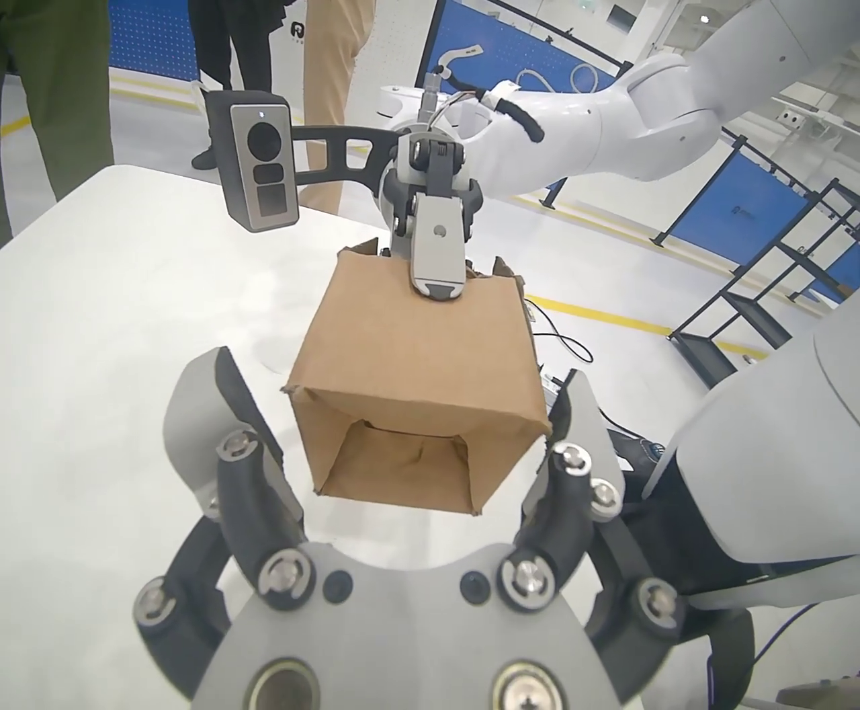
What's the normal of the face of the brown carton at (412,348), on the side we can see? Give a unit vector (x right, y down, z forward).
x=0.14, y=-0.65, z=-0.75
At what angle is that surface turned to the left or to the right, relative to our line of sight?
7° to the right
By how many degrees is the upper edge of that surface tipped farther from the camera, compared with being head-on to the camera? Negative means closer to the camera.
42
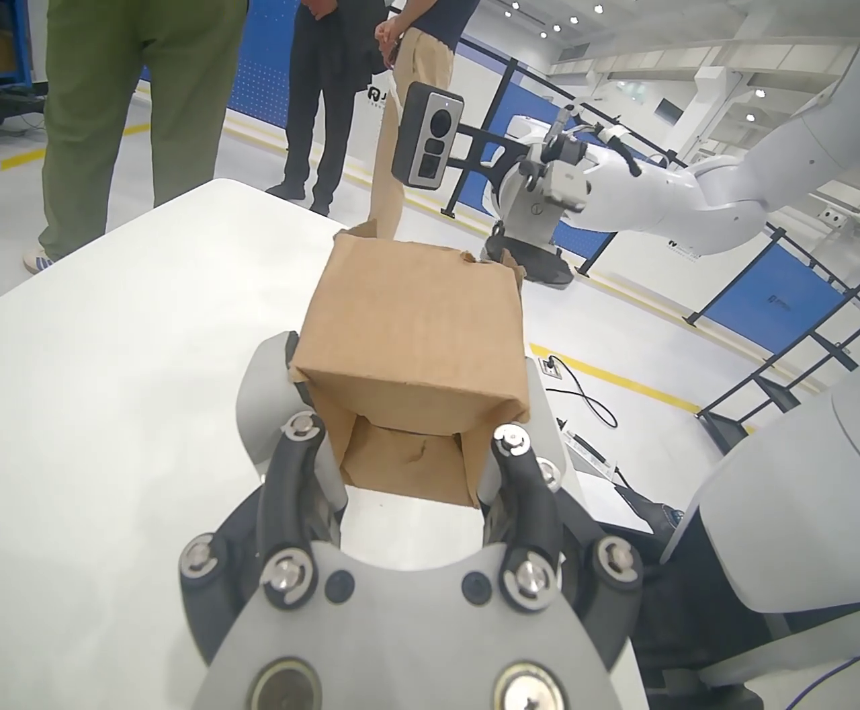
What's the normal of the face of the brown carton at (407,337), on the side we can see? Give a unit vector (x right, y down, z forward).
x=0.08, y=-0.52, z=-0.85
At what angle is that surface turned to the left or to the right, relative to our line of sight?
1° to the right
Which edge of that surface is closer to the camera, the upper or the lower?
The lower edge
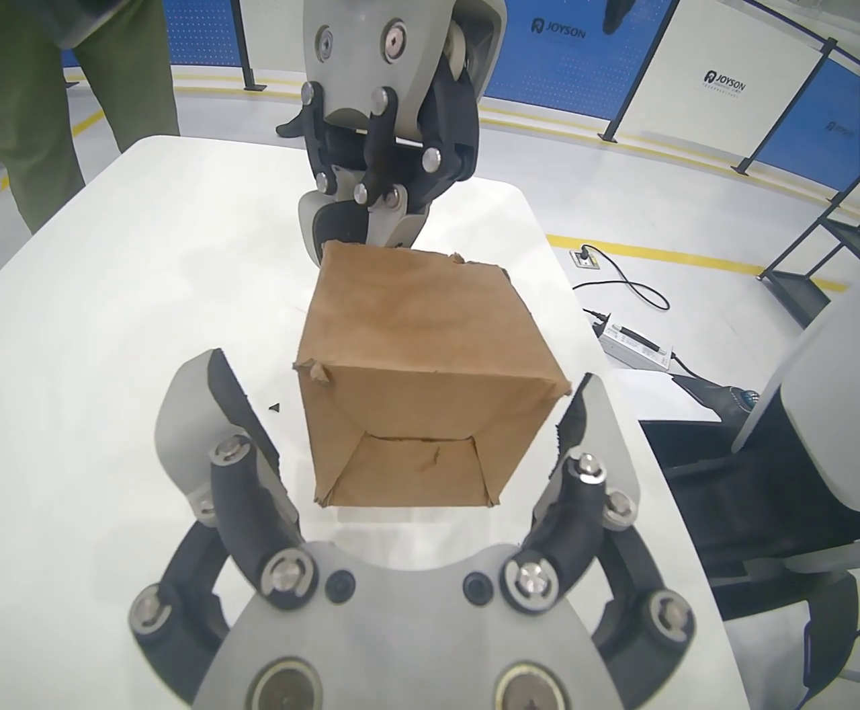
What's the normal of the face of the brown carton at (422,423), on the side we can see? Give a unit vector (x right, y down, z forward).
x=0.08, y=0.65, z=-0.76
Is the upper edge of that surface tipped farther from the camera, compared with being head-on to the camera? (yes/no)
No
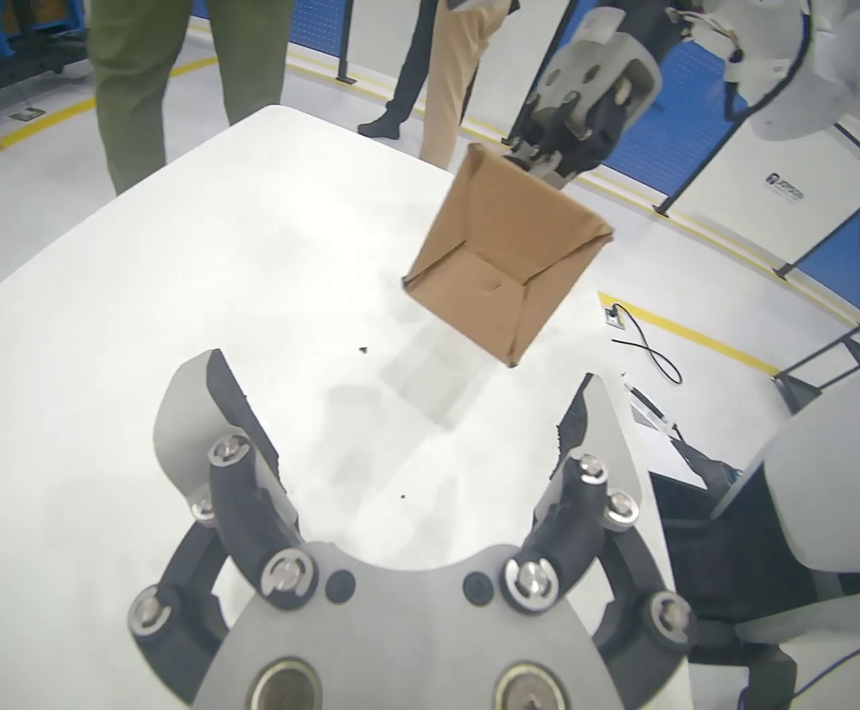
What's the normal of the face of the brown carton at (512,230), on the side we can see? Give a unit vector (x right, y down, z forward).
x=-0.46, y=0.43, z=-0.77
